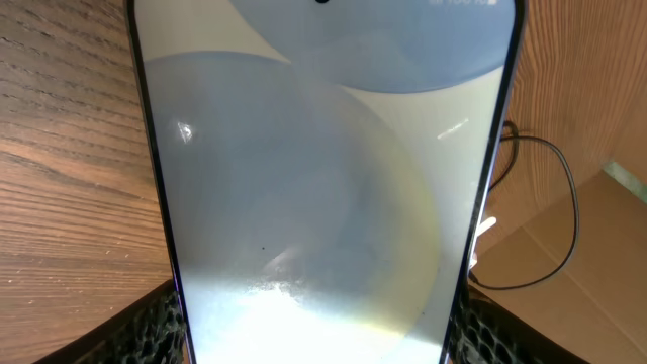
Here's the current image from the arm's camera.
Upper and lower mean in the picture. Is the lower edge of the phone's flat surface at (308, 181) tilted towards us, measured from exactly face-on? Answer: no
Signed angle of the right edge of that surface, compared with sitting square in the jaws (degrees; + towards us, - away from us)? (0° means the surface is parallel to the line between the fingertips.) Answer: -1
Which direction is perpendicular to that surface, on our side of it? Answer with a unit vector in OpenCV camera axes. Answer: (0.01, 0.37, -0.93)
